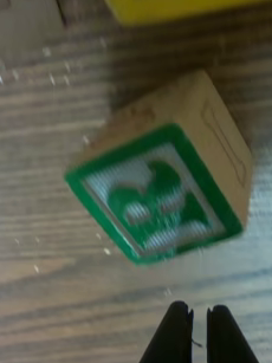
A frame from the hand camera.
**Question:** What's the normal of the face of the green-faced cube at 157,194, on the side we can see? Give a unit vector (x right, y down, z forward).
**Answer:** x=-0.25, y=0.47, z=-0.85

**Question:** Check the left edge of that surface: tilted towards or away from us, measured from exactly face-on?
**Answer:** Away

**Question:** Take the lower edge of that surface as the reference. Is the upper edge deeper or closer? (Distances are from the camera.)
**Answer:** Closer

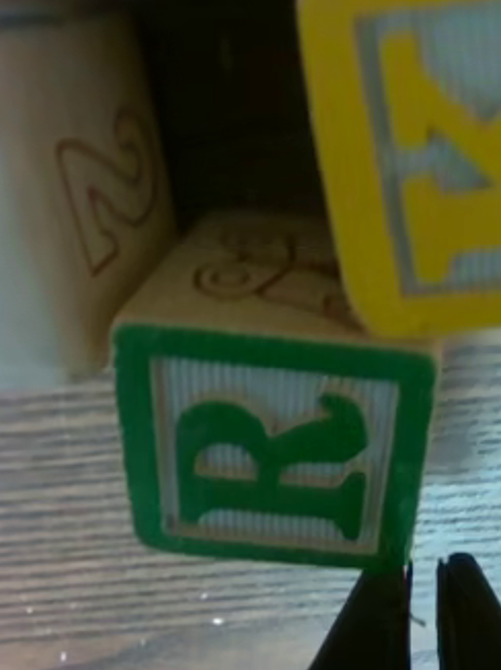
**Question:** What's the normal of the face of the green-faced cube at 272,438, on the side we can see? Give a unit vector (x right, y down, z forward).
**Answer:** x=-0.22, y=0.46, z=-0.86

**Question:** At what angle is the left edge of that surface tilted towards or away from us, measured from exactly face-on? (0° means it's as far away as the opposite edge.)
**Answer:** 13 degrees away

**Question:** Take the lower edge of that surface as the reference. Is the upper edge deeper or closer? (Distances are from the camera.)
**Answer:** Closer

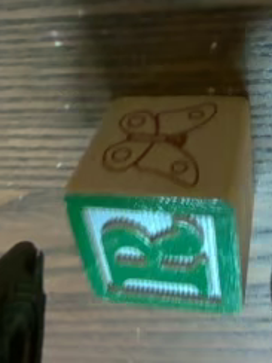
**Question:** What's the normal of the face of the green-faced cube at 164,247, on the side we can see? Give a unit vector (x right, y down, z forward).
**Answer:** x=-0.26, y=0.61, z=-0.75

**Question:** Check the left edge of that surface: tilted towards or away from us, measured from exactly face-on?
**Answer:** Away

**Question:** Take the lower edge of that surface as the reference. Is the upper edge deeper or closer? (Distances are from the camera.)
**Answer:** Closer

